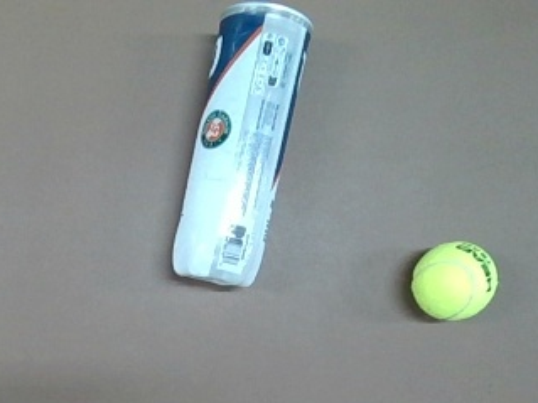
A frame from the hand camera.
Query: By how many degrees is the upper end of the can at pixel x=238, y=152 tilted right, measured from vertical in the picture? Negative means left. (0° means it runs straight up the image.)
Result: 11
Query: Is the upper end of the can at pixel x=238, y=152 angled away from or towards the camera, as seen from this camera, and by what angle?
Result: away by 14°
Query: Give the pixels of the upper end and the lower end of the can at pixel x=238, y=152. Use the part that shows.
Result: x=269, y=2 and x=212, y=282
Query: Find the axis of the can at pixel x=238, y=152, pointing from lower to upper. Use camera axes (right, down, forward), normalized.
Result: (0.18, -0.97, 0.18)
